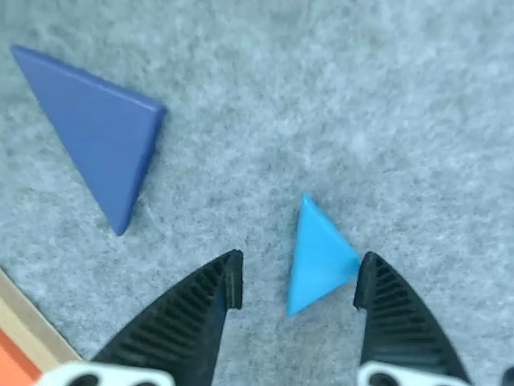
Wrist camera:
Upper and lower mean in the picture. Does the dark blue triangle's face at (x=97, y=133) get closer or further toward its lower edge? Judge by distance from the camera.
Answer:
further
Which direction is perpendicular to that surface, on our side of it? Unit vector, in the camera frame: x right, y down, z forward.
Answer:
(-0.07, 0.33, -0.94)
